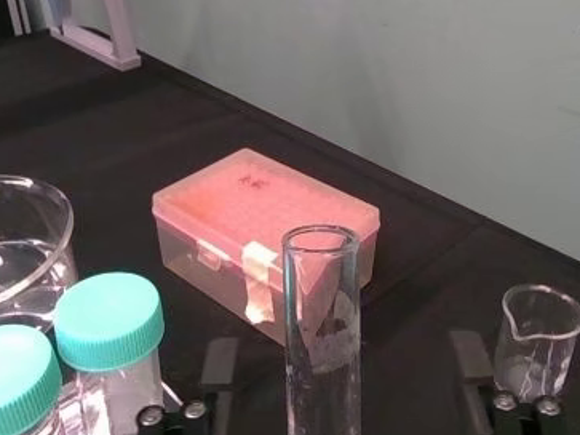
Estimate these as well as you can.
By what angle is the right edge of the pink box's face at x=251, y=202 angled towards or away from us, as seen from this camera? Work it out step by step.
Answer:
Normal (right, down, forward): (0.00, -0.81, -0.59)
Result: Towards us by 3°.
